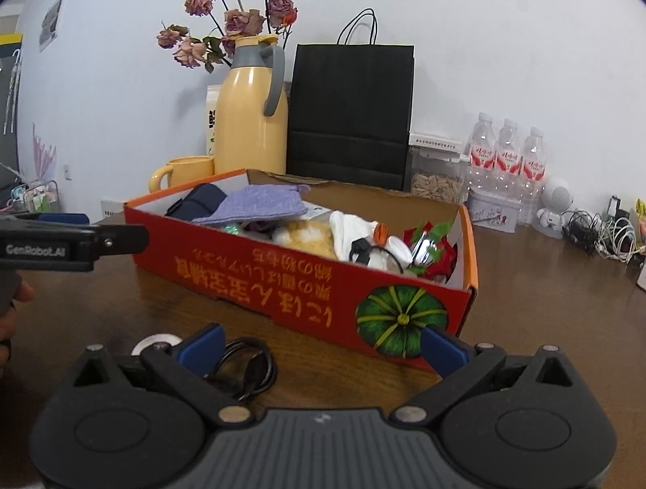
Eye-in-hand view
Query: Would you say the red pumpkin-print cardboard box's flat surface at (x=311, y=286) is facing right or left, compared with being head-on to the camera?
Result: Left
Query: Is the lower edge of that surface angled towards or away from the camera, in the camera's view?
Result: Away
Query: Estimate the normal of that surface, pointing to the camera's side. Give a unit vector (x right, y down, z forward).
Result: x=-0.39, y=0.39, z=-0.83
